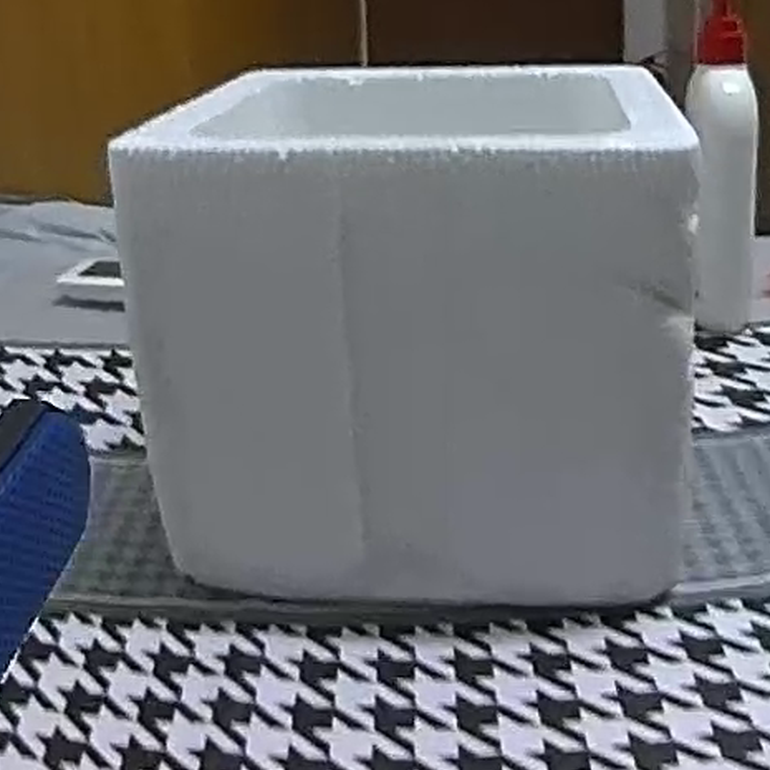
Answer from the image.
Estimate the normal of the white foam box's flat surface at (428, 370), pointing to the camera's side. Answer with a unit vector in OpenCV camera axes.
[-0.13, 0.43, -0.89]
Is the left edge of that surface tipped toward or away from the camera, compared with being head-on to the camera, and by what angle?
6 degrees away from the camera
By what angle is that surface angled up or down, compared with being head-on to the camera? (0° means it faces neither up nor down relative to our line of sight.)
25 degrees down
